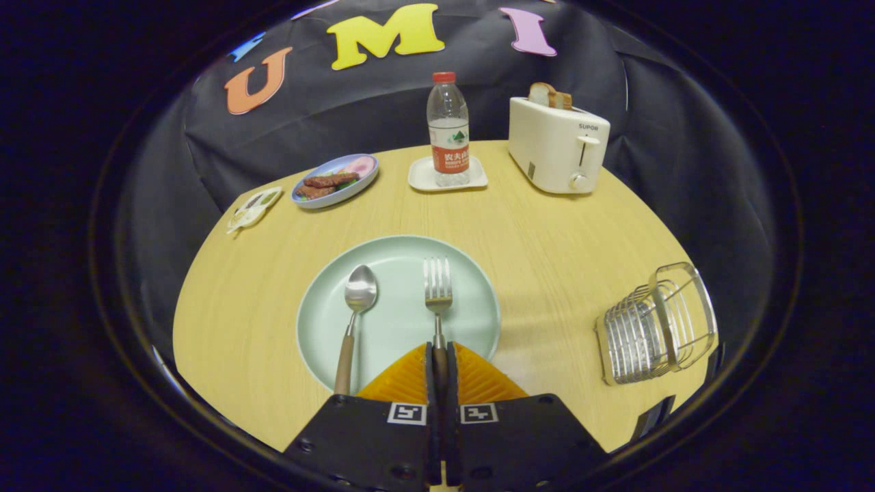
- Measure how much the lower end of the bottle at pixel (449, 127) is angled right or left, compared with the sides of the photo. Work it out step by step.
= Ends: lower (452, 186); upper (445, 72)
Result: Right by 4°
